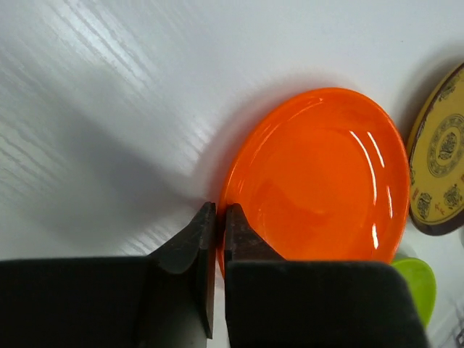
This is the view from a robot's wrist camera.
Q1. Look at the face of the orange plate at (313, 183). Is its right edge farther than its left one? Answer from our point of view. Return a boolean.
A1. true

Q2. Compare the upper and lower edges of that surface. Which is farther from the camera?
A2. the lower edge

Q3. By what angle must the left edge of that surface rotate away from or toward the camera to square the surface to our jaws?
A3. turn it away from the camera by 25°

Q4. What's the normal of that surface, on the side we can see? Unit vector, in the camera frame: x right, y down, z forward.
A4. (0.42, 0.22, -0.88)

